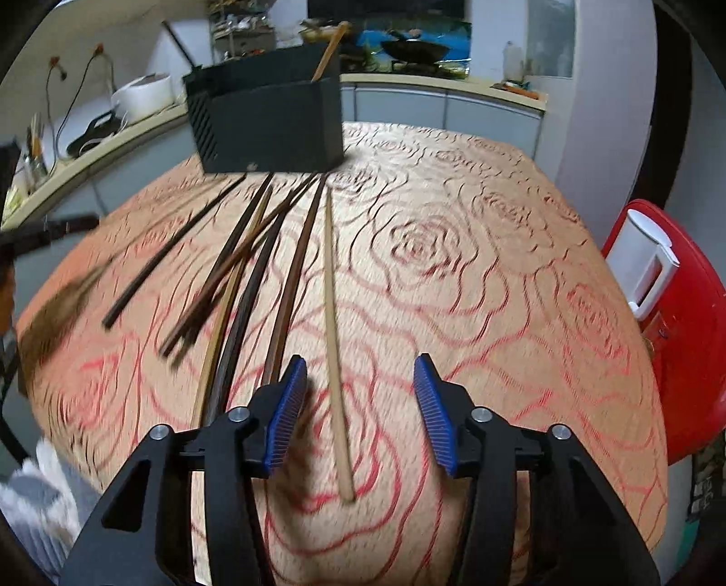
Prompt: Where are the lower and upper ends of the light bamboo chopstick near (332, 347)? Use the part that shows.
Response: (345, 502) and (327, 189)

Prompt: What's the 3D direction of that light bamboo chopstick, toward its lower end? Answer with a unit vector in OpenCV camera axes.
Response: [0.11, 0.72, -0.69]

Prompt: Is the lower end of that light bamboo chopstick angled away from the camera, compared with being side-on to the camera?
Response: no

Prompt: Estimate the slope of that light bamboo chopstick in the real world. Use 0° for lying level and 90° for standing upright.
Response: 0 degrees

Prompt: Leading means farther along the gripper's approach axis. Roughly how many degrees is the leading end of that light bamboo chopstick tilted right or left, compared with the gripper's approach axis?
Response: left by 7 degrees

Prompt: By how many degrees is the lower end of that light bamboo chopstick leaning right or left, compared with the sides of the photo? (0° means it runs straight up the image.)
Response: right by 3 degrees

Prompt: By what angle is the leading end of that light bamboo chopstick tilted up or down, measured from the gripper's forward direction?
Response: up by 31 degrees

